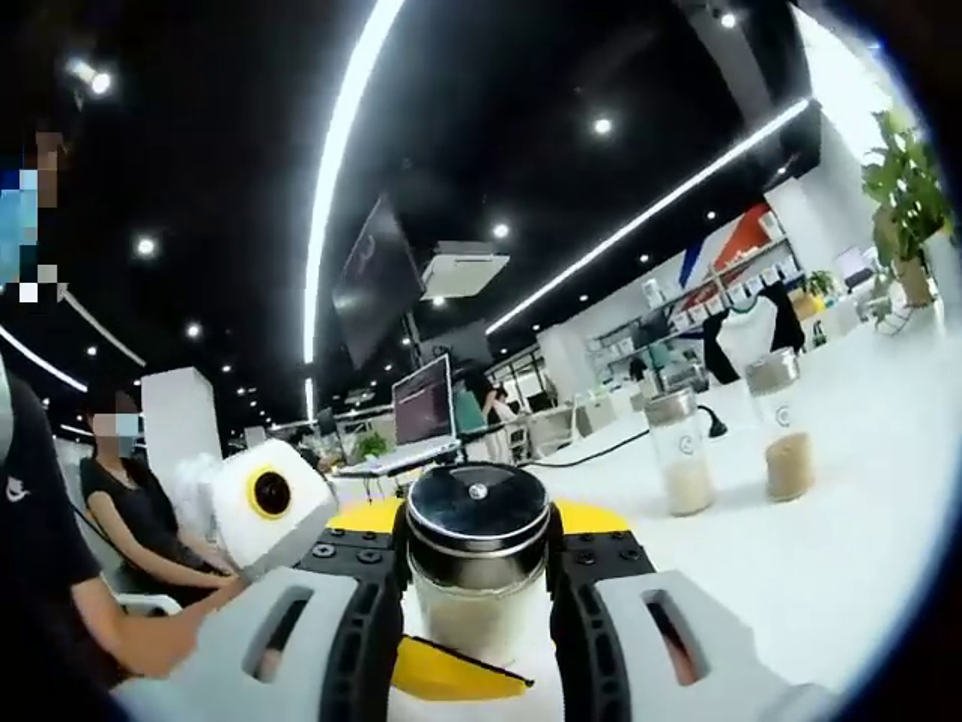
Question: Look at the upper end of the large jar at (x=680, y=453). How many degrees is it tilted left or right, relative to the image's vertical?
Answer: left by 13 degrees

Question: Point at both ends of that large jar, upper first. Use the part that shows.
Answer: (x=664, y=394) and (x=691, y=514)

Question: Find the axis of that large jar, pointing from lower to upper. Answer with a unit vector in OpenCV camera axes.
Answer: [-0.29, -0.94, 0.19]

